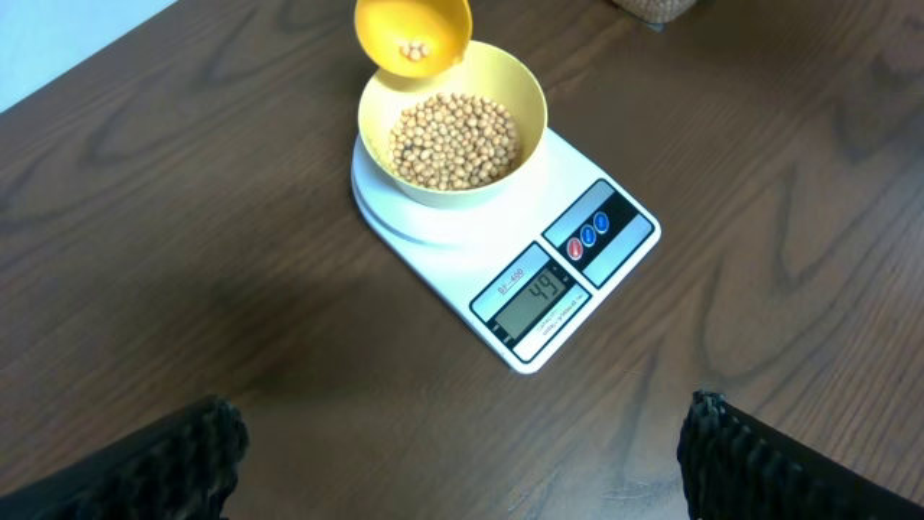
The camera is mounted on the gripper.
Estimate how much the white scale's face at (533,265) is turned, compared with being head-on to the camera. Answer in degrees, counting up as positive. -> 17
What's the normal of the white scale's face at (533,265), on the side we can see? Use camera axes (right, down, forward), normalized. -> x=0.06, y=-0.30, z=-0.95
